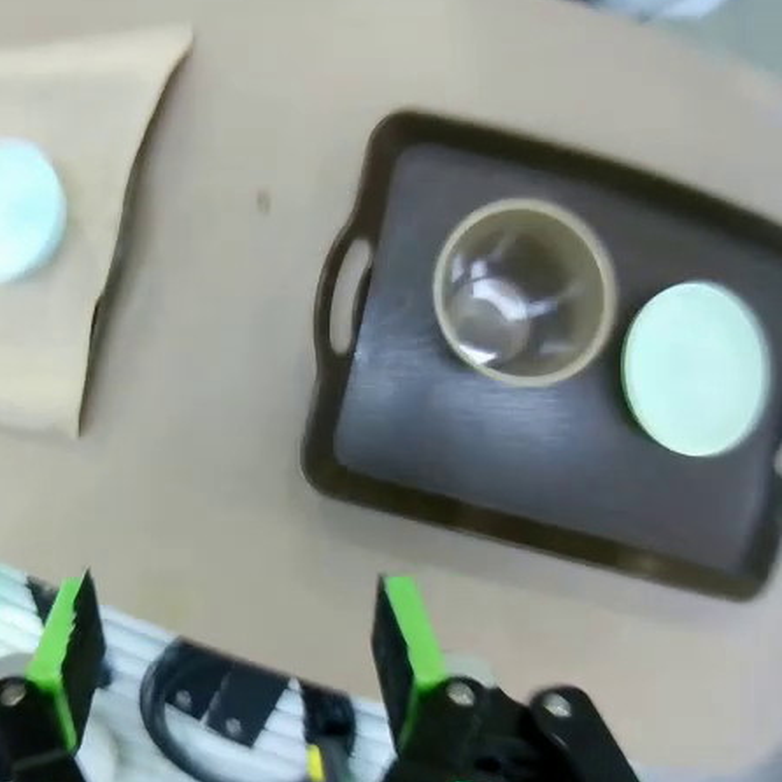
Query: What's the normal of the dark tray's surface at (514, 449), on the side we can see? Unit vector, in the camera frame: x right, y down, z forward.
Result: (-0.01, 0.02, -1.00)
